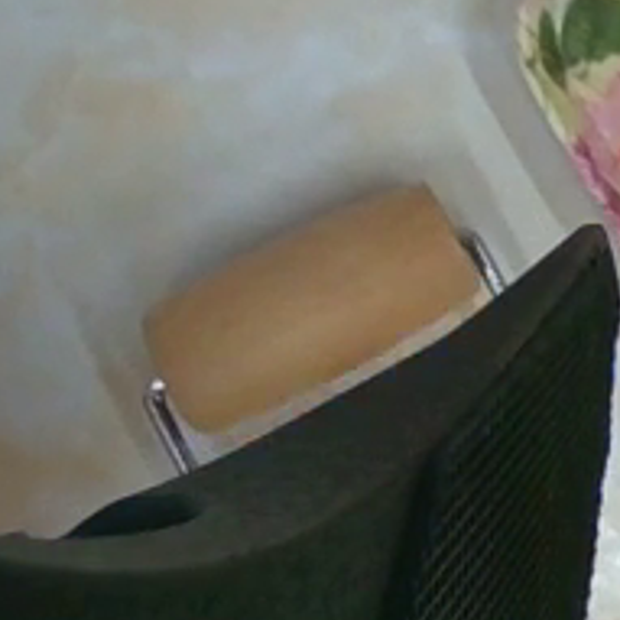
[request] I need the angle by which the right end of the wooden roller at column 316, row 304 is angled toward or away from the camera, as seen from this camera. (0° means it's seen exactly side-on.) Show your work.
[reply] Ends: right column 461, row 229; left column 159, row 385
Axis, left to right (right, down, forward): (0.88, -0.46, -0.06)
Result: Toward by 3°
